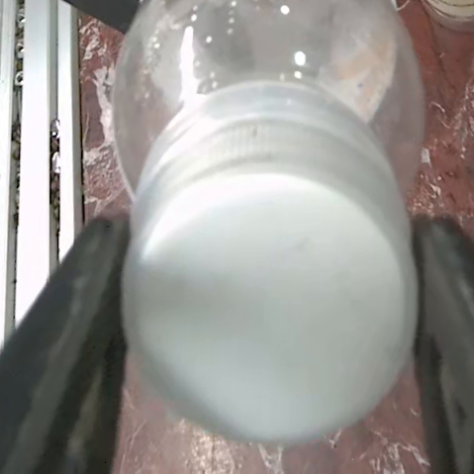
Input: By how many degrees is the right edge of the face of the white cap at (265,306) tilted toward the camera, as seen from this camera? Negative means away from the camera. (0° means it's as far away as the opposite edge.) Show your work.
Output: Normal (right, down, forward): (-0.06, 0.57, -0.82)
Result: 1
